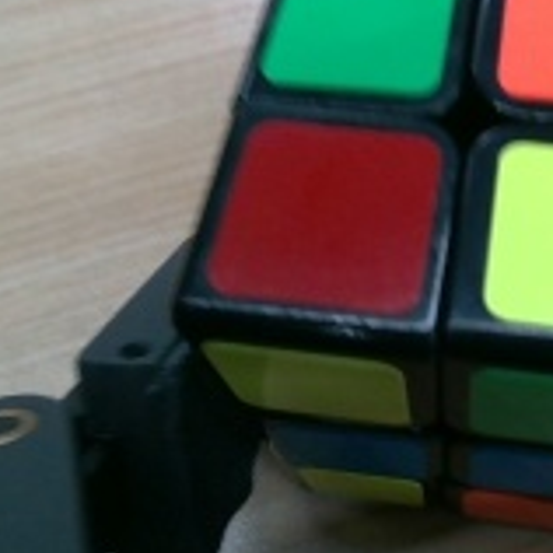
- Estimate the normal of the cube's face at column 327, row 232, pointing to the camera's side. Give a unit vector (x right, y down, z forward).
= [-0.23, -0.44, -0.87]
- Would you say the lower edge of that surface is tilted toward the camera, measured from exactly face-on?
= yes
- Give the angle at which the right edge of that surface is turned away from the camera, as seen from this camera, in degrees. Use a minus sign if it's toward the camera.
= -12
